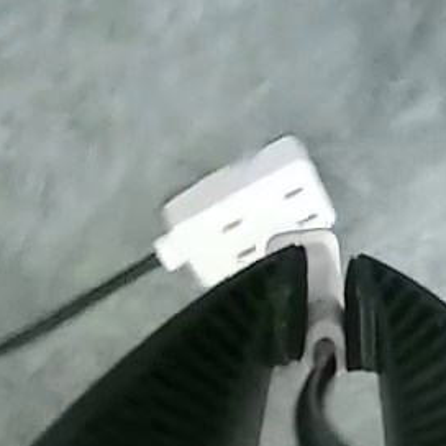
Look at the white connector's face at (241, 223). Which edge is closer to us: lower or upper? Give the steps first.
Normal (right, down, forward): x=0.15, y=0.50, z=-0.85
Result: Upper
